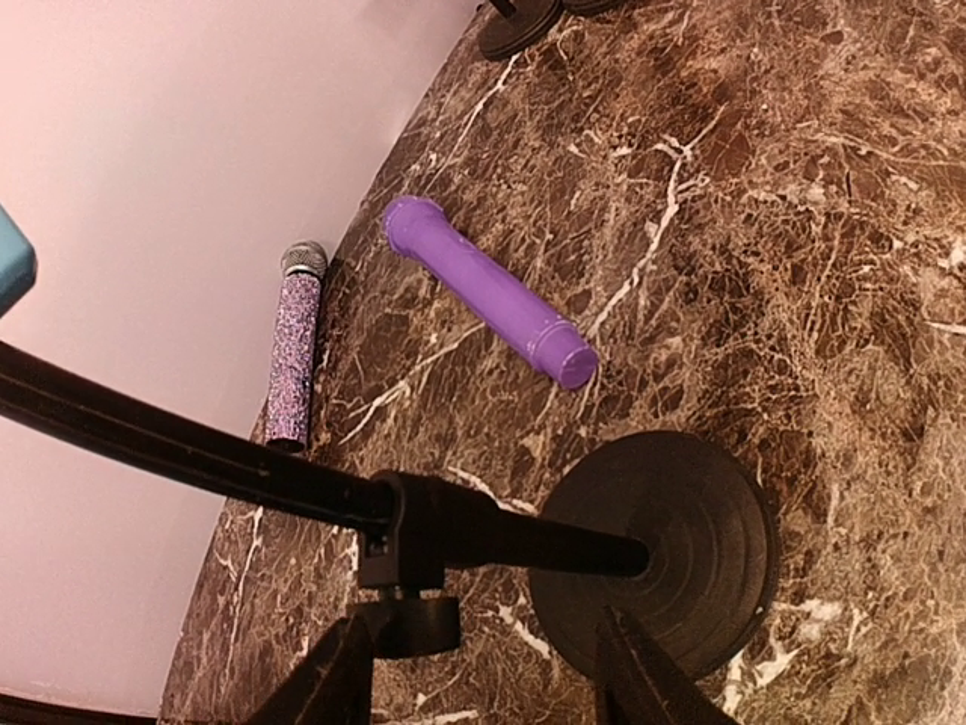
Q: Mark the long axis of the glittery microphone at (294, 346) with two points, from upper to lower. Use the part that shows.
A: (309, 241) and (284, 451)
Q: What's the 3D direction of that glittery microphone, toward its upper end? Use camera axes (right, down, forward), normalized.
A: [-0.11, -0.83, 0.54]
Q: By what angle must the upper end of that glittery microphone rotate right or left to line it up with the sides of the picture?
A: Turn it left by 7°.
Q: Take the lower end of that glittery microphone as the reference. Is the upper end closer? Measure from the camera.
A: No.
